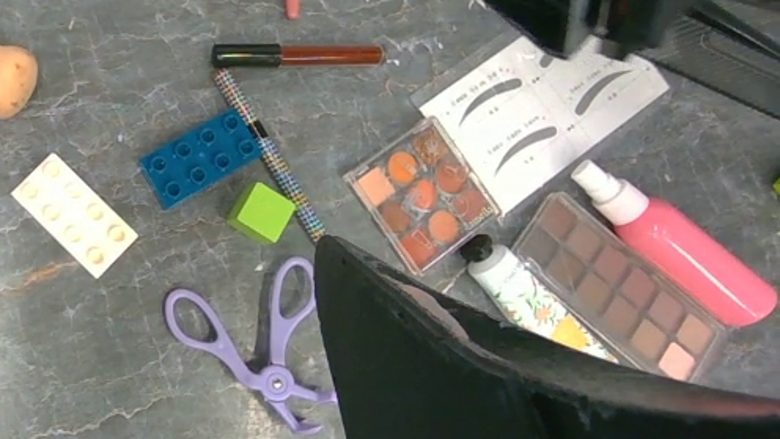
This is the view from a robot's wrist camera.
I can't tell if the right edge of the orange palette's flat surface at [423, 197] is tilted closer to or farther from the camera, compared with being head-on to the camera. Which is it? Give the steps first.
Normal (right, down, forward): [0.46, -0.10, -0.88]
Result: Farther

